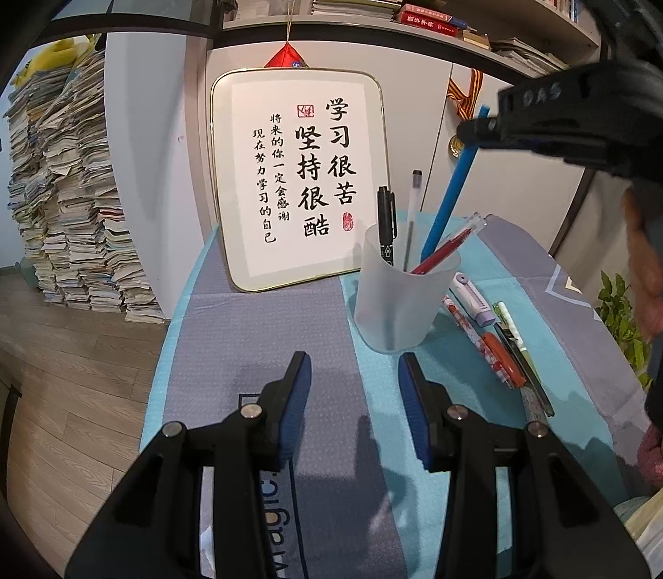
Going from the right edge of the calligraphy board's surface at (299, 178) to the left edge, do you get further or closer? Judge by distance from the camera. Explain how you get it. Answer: Normal (right, down, forward): [0.34, 0.27, -0.90]
Result: closer
